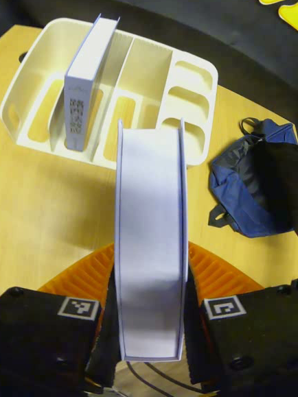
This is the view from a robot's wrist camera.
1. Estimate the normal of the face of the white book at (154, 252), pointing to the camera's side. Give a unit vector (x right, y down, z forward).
x=0.00, y=-0.13, z=-0.99
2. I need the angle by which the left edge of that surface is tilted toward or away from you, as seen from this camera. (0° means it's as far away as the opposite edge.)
Toward by 1°.
